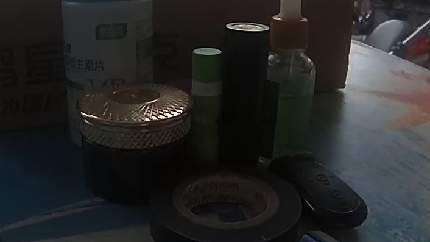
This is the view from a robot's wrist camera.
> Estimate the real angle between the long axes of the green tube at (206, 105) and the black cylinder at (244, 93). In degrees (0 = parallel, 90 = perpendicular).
6 degrees.
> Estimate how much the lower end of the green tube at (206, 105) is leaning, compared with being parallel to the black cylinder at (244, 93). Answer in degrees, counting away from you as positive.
-5
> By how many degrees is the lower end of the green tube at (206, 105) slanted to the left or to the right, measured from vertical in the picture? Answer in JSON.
{"direction": "left", "degrees": 1}
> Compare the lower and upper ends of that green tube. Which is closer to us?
Upper.
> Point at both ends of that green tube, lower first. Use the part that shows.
(205, 164) and (207, 47)
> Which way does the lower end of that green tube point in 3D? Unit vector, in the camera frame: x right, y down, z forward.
[-0.02, 0.98, 0.20]
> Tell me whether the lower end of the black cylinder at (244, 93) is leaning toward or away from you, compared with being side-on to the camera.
Away.
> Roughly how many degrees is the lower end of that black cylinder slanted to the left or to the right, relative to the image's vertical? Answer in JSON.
{"direction": "left", "degrees": 4}
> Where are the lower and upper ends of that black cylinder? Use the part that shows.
(238, 163) and (248, 22)
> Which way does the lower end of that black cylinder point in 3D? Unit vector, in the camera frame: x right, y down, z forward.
[-0.06, 0.95, 0.29]
